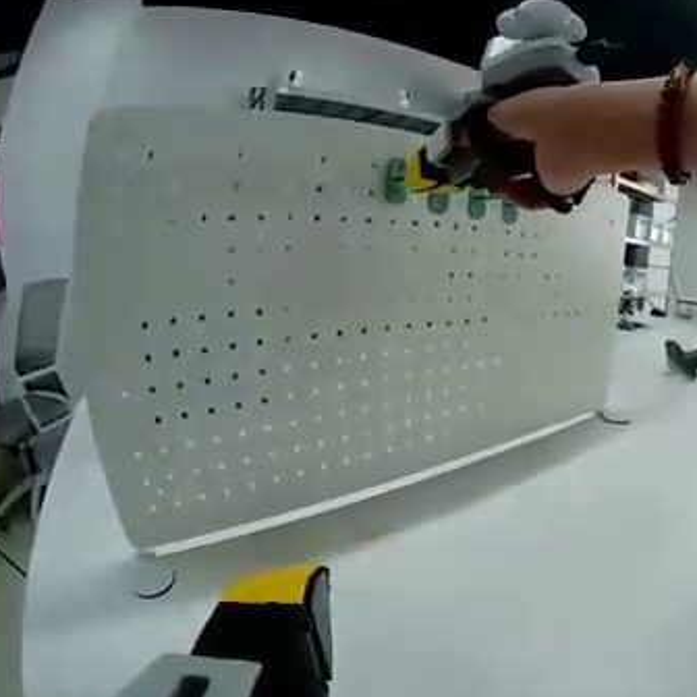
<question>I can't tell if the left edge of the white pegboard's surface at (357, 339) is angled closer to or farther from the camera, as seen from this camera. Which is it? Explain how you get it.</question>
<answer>Normal (right, down, forward): x=0.41, y=0.20, z=-0.89
Result: closer to the camera</answer>
